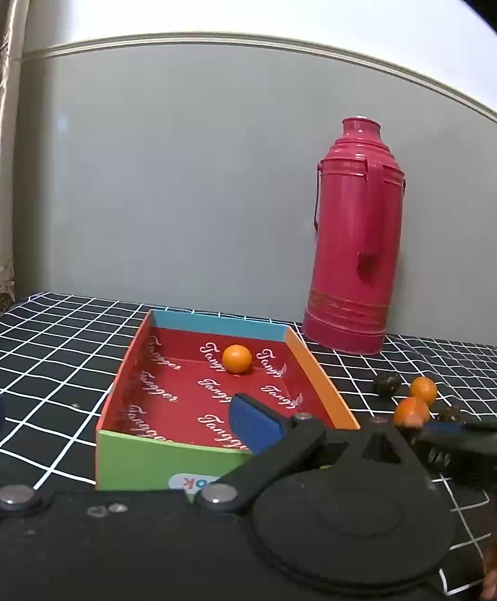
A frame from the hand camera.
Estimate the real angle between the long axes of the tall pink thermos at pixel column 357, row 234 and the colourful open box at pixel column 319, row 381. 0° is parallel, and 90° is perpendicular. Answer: 89°
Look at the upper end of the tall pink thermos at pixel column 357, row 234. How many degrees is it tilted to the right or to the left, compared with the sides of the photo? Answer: 5° right
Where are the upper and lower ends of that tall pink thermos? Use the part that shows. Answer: column 357, row 115 and column 338, row 351
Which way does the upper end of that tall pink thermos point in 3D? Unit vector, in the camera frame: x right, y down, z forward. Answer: [0.12, -0.97, -0.23]
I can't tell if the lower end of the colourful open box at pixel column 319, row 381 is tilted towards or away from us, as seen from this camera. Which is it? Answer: Towards
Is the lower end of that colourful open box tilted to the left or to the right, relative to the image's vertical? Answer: Right
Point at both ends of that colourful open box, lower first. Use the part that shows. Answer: column 349, row 434 and column 285, row 329
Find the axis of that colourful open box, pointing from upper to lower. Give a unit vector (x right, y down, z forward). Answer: [0.15, 0.26, -0.95]
